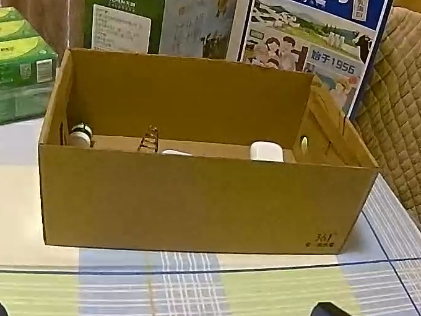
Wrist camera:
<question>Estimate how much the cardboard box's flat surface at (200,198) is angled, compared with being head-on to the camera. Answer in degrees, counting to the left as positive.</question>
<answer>-9</answer>
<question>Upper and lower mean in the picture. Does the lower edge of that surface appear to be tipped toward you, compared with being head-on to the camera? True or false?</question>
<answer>false</answer>
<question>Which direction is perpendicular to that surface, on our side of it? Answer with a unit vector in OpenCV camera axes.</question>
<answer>x=0.13, y=0.61, z=-0.78</answer>
